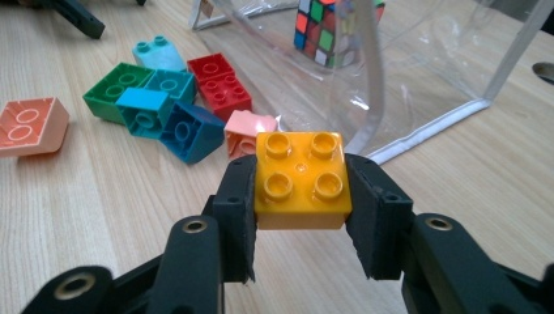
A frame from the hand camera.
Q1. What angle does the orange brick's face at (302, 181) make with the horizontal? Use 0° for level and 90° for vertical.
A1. 4°

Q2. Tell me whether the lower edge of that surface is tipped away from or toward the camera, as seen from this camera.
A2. Toward

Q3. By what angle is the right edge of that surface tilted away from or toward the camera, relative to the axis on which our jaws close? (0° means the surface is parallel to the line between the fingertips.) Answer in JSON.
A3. {"direction": "toward", "degrees": 1}

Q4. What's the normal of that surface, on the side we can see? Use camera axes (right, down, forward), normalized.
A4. x=-0.01, y=-0.59, z=-0.81

